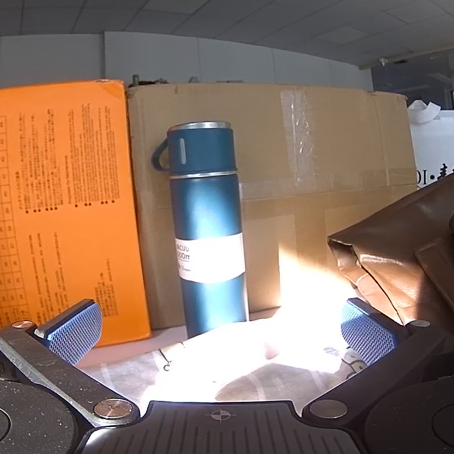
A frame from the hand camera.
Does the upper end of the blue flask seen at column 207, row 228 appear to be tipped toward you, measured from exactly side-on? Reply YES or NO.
YES
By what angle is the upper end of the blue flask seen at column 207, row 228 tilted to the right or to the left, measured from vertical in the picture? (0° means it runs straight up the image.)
To the left by 7 deg
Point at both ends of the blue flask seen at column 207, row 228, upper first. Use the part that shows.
column 194, row 122 and column 221, row 333
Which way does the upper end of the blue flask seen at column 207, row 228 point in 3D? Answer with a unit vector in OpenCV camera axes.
x=-0.12, y=-0.98, z=-0.15
